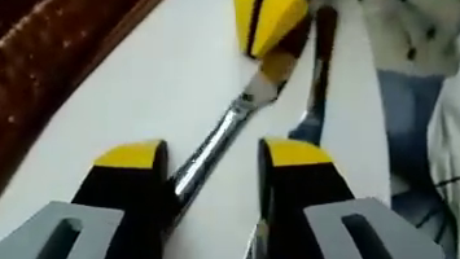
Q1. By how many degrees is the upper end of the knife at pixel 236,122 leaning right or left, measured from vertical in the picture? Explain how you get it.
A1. Ends: upper 310,18; lower 151,217
Result: right by 39 degrees

